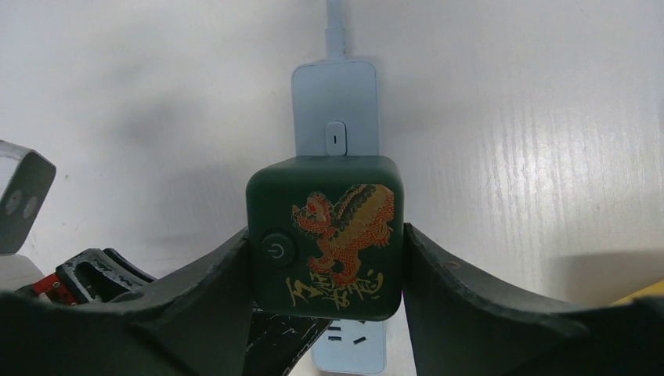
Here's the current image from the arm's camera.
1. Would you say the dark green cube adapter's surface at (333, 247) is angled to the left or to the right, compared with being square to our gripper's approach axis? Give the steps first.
Normal (right, down, forward): (-0.17, 0.21, -0.96)
Fingers: (0.00, -0.77, 0.63)
Result: left
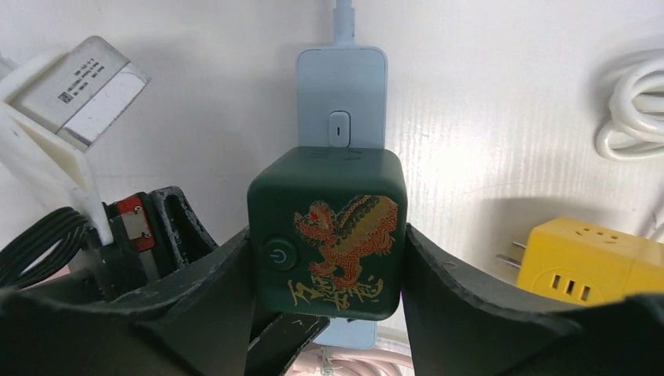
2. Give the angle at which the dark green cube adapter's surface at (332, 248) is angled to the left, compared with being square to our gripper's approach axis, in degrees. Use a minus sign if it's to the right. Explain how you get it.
Normal (right, down, forward): (-0.09, 0.29, -0.95)
Fingers: (0.00, -0.77, 0.63)
Result: 6
